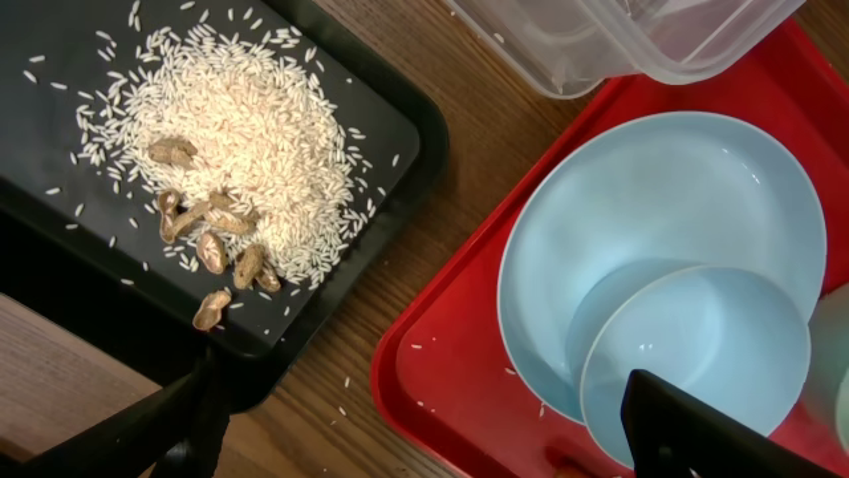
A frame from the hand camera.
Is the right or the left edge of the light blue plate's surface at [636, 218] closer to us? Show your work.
Normal (right, down, forward): x=0.10, y=0.25, z=-0.96
Result: the left edge
